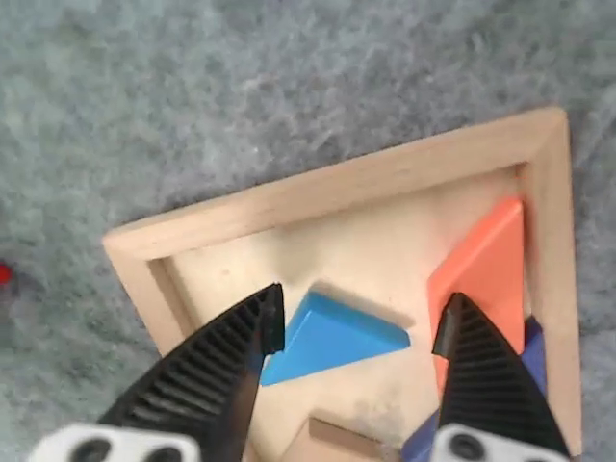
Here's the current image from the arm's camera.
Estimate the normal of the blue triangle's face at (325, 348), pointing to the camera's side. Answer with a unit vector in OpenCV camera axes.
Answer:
x=-0.05, y=0.52, z=-0.85
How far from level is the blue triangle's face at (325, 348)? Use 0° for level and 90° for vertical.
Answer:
6°
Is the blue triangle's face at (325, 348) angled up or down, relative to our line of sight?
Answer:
down
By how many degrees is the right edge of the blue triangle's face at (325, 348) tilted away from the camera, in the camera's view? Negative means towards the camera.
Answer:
-2
